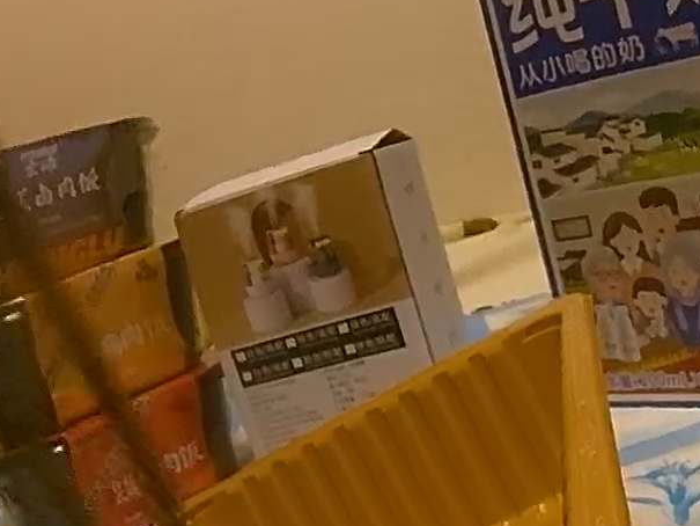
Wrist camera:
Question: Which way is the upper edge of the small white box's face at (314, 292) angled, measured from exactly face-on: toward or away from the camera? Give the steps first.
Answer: Normal (right, down, forward): x=-0.25, y=0.18, z=-0.95
Result: toward

